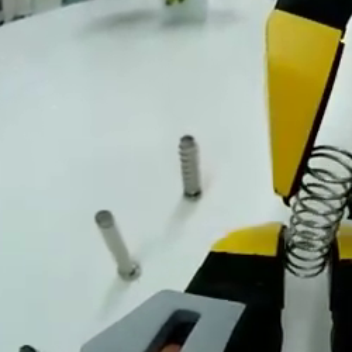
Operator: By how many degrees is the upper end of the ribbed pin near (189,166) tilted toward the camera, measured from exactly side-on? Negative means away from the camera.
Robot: 42
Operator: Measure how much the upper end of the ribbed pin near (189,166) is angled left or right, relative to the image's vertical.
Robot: Left by 5 degrees.
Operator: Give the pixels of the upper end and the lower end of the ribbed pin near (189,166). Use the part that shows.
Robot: (187,135) and (193,198)
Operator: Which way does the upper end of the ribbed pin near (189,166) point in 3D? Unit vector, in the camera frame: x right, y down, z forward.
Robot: [-0.08, -0.73, -0.68]
